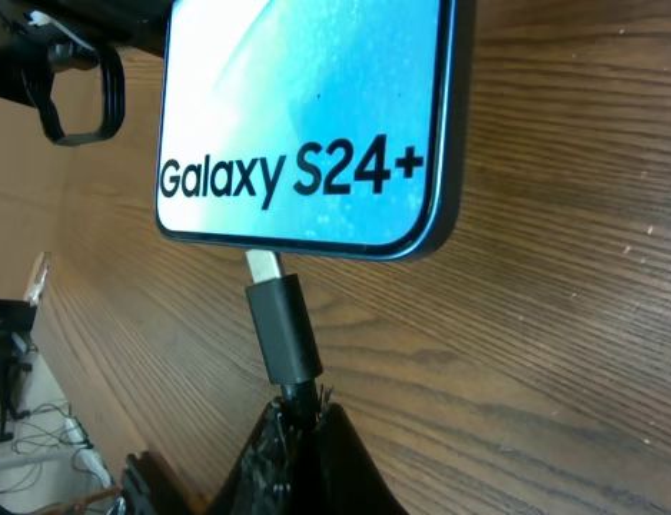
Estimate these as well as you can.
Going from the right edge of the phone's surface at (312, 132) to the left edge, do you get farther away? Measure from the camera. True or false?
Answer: True.
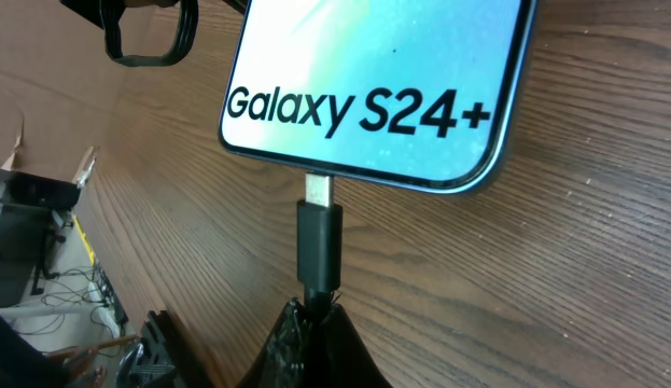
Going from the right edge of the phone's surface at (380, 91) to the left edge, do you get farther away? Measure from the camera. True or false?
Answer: True.
